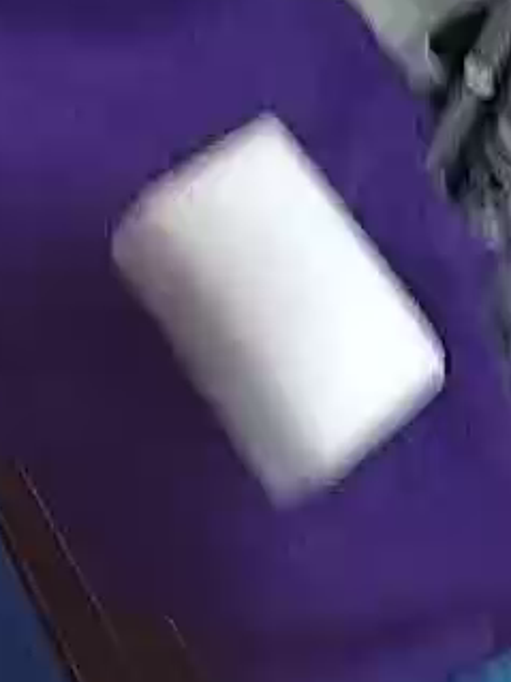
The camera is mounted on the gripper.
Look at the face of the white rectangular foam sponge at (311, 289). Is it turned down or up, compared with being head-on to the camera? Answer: Up.
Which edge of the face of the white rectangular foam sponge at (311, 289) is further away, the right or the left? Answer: The right edge.
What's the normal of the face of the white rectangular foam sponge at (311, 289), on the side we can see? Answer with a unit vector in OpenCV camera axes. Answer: [0.42, -0.33, -0.84]
